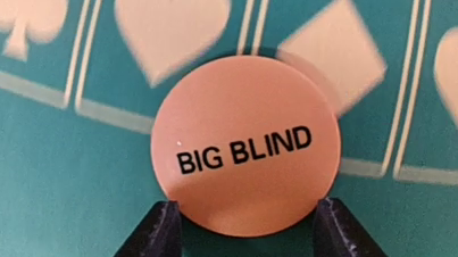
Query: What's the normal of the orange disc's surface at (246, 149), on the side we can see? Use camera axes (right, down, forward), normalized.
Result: (-0.07, 0.17, -0.98)
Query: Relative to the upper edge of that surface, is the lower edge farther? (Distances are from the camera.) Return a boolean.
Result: true
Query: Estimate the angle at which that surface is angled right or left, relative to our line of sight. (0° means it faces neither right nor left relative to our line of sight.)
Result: left by 2°
